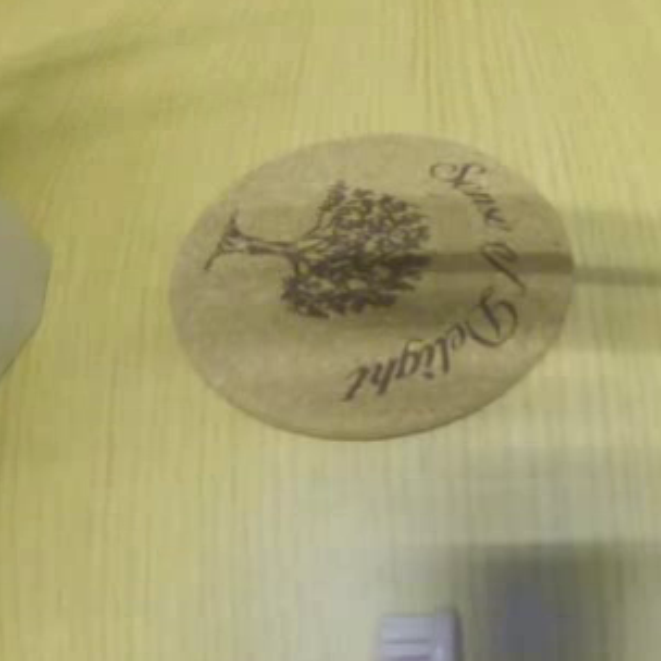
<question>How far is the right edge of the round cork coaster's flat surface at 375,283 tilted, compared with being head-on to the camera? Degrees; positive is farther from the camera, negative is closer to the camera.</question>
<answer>-5</answer>
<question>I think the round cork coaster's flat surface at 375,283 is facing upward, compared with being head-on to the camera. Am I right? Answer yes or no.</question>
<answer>yes</answer>
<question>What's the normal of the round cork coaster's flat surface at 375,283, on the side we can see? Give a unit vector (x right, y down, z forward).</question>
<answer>x=-0.14, y=-0.48, z=-0.87</answer>
